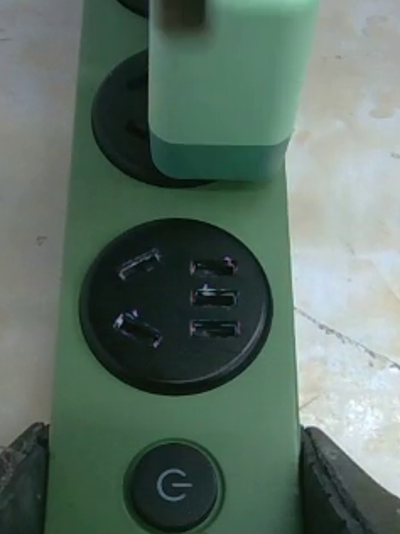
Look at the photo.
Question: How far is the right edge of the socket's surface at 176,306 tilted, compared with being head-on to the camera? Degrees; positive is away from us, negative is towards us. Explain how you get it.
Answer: Normal (right, down, forward): (0.05, -0.46, -0.89)
Result: 1

